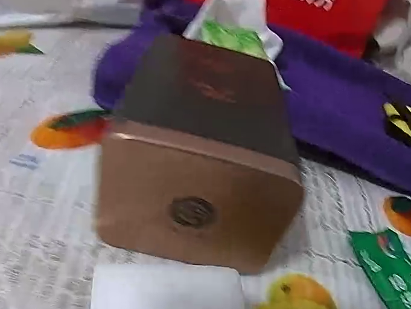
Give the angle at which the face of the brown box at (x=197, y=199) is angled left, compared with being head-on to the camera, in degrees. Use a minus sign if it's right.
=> 4
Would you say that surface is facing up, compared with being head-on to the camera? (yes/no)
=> No
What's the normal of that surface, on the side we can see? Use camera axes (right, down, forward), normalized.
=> x=-0.04, y=0.55, z=-0.83
